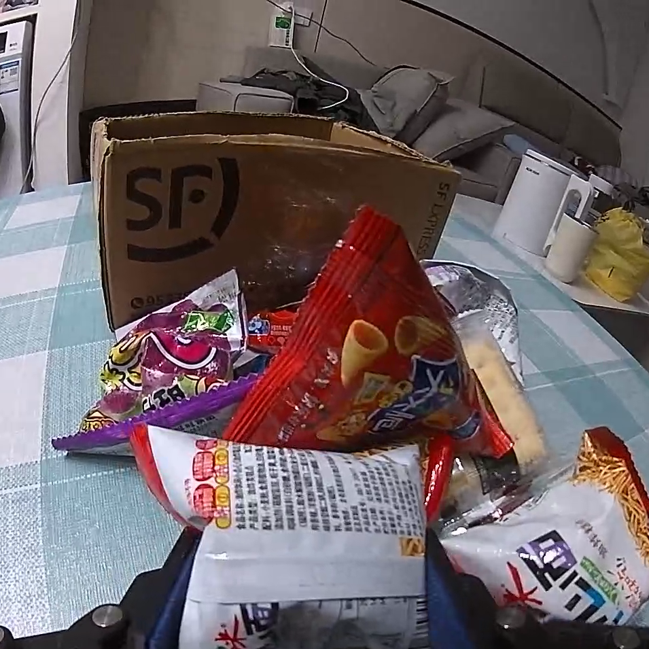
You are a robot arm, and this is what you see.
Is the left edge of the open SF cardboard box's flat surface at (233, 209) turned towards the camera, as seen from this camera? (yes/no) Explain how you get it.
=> Normal (right, down, forward): [0.44, 0.56, -0.70]
Result: yes
